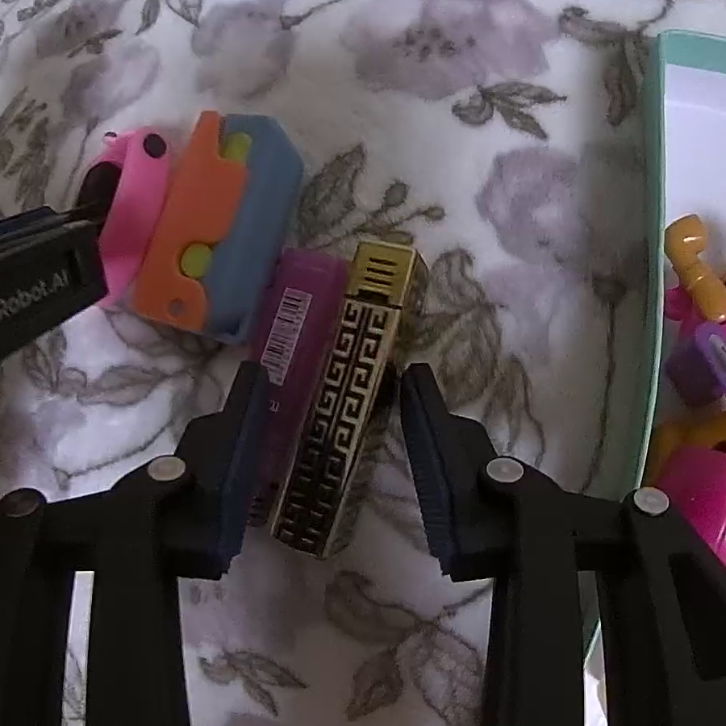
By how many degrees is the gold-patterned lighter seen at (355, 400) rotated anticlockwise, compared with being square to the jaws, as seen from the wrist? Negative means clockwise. -19
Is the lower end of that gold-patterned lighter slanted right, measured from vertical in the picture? Nope.
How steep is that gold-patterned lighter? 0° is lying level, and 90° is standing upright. 1 degree.
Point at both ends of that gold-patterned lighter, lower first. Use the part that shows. (304, 553) and (401, 244)
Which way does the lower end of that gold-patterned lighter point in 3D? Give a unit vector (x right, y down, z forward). x=-0.29, y=0.96, z=-0.02
